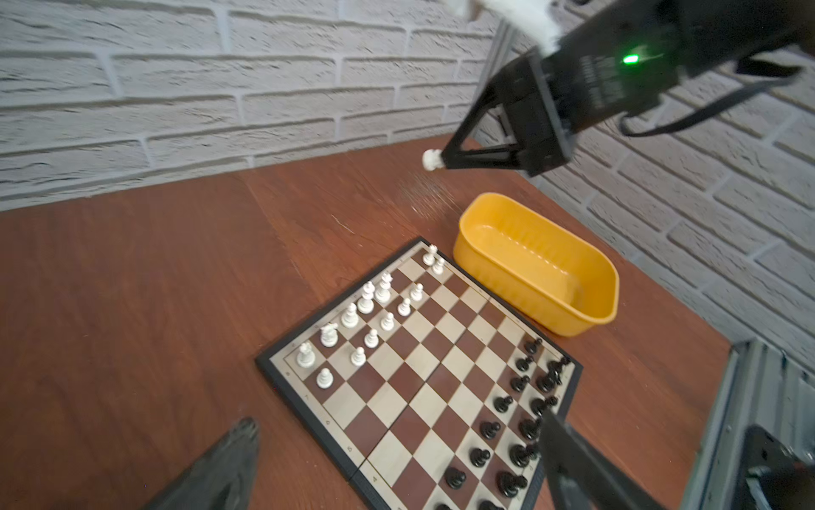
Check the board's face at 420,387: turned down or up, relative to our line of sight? up
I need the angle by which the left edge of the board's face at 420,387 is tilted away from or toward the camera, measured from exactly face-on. toward by 17 deg
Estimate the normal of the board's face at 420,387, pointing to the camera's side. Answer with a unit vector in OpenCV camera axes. x=0.24, y=-0.66, z=-0.71
